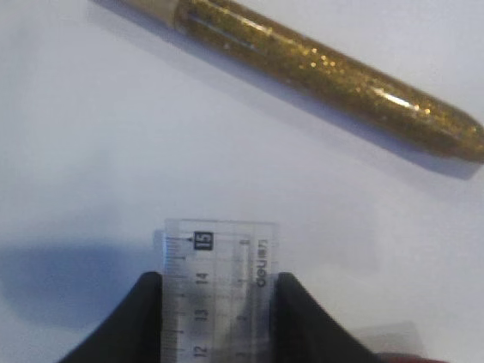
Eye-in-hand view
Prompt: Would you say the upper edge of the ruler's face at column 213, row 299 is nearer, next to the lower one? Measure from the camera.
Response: yes

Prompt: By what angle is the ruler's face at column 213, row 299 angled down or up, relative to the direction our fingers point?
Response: 14 degrees up

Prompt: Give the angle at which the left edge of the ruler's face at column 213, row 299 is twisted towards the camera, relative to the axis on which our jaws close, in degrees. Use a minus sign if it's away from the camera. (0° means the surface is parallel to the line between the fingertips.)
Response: -2

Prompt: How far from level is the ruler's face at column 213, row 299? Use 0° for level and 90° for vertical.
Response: 8 degrees

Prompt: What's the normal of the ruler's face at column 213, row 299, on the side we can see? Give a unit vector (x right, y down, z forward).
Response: [0.04, 0.10, -0.99]

